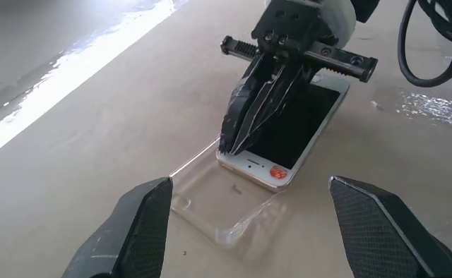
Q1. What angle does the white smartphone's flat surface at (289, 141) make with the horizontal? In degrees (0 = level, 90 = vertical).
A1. 6°

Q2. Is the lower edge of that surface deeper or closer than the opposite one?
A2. closer

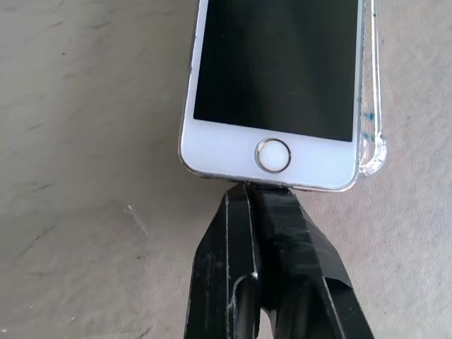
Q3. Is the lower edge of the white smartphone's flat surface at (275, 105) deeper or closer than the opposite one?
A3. closer

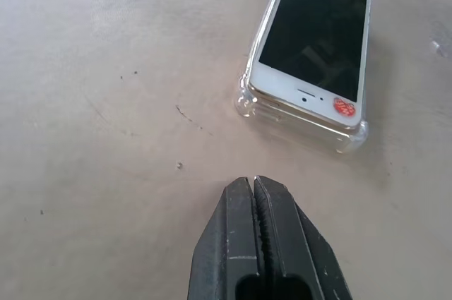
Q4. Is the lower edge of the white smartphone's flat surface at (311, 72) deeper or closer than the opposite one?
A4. closer

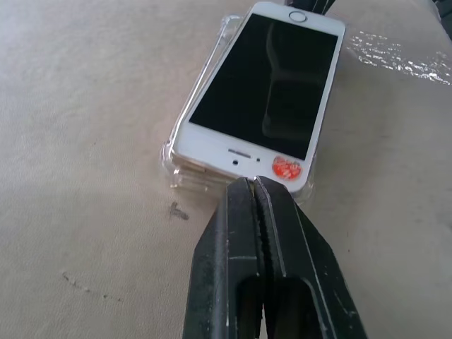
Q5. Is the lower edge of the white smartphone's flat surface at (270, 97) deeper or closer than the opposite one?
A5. closer

